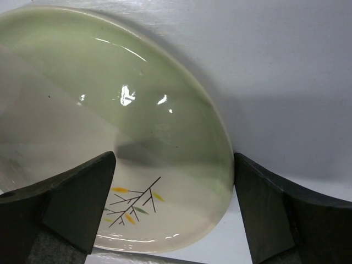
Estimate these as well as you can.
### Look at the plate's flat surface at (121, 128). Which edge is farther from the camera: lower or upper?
Lower

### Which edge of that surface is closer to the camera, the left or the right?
Right

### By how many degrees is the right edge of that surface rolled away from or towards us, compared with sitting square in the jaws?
Towards by 7°

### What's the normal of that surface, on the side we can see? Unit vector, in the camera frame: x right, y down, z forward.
(-0.16, 0.48, -0.86)

